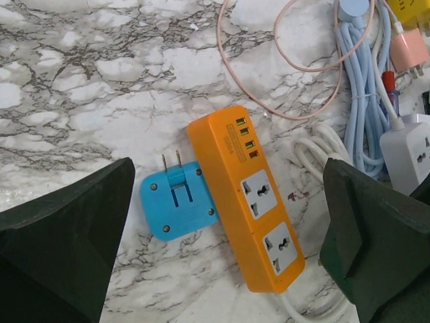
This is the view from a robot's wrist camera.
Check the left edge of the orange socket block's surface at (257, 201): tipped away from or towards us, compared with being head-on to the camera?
towards us

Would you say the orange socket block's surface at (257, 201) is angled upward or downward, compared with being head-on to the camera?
upward

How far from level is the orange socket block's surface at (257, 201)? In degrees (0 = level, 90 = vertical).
22°

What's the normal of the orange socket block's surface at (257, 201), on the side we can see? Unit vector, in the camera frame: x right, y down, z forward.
[0.58, -0.21, -0.79]

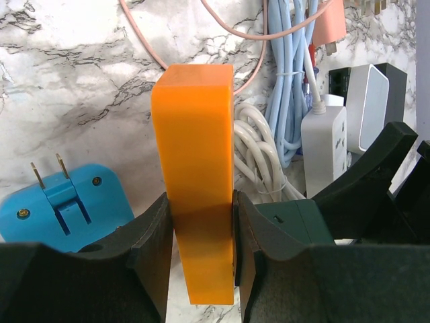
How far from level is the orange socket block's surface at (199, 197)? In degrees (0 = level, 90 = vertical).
47°

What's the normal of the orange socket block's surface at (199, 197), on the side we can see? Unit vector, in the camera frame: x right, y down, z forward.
[-0.01, 0.58, -0.81]

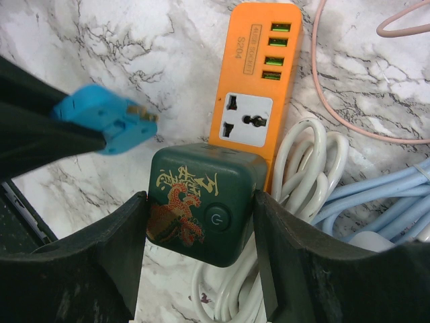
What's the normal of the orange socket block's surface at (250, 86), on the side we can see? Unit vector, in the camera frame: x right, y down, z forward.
[-0.34, 0.07, -0.94]

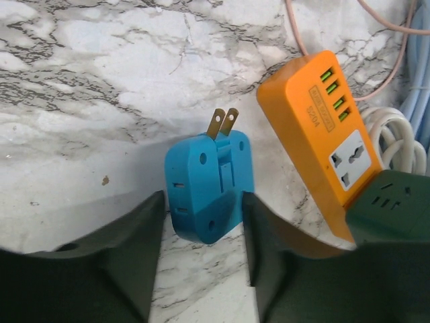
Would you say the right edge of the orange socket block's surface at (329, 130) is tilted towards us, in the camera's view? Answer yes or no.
no

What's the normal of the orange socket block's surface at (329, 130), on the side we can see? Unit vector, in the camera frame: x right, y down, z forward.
[0.41, 0.11, -0.90]

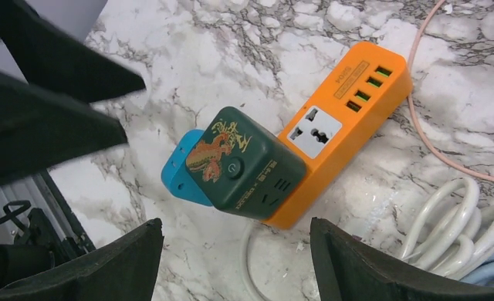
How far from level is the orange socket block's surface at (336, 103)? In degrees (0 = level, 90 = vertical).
8°

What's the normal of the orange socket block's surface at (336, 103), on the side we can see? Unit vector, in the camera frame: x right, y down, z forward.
[-0.54, -0.38, -0.76]

